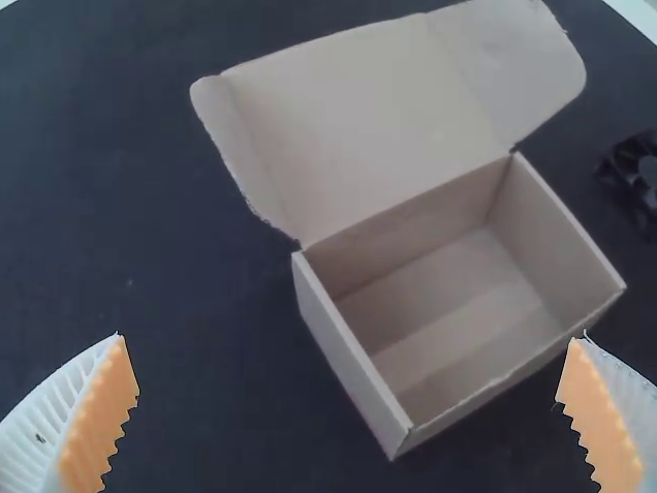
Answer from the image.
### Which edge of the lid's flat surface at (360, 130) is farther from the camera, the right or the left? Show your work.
Normal (right, down, forward): x=0.19, y=-0.21, z=-0.96
Result: The right edge.

